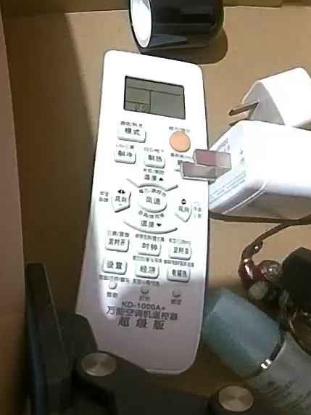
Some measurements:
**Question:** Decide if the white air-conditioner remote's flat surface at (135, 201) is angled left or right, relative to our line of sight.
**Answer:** Right

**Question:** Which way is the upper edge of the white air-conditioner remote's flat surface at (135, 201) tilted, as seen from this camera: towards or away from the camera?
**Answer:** Away from the camera

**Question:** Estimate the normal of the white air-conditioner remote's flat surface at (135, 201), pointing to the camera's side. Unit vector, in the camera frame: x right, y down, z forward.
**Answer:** x=0.26, y=-0.36, z=-0.89

